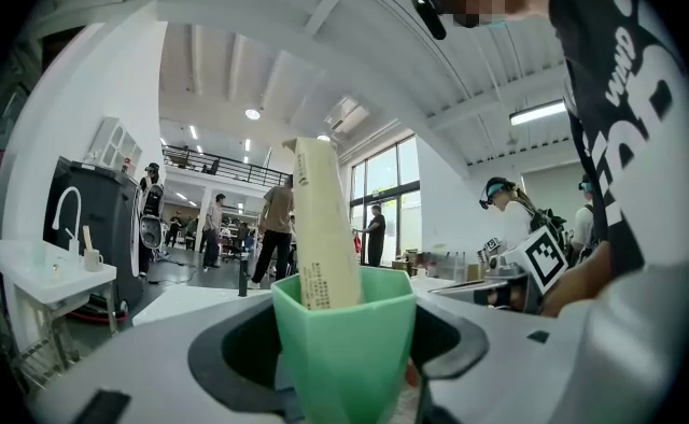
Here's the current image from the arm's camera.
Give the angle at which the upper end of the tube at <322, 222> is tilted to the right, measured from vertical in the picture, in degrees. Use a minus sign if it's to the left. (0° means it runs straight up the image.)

-6

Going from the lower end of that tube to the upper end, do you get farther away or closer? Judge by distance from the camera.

Farther away.

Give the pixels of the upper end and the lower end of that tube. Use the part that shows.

<314, 136> and <333, 309>

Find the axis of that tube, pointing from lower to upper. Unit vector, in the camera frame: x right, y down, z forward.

(-0.15, -0.91, 0.38)

